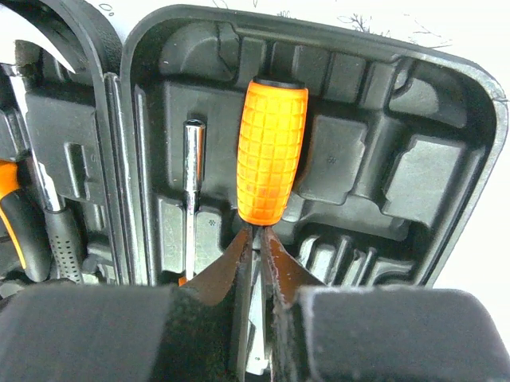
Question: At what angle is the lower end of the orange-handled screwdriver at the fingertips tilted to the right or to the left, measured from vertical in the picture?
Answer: 7 degrees to the left

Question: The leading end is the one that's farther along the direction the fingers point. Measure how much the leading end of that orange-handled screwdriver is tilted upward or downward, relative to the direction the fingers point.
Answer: 68 degrees upward

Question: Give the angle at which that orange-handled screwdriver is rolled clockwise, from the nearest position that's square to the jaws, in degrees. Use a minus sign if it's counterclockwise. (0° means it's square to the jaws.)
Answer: 7

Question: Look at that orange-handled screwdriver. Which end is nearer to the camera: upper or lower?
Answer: The upper end

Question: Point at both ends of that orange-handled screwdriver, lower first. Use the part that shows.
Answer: (260, 225) and (277, 79)

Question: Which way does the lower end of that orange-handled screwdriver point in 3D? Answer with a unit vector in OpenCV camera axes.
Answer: [-0.10, 0.89, 0.45]

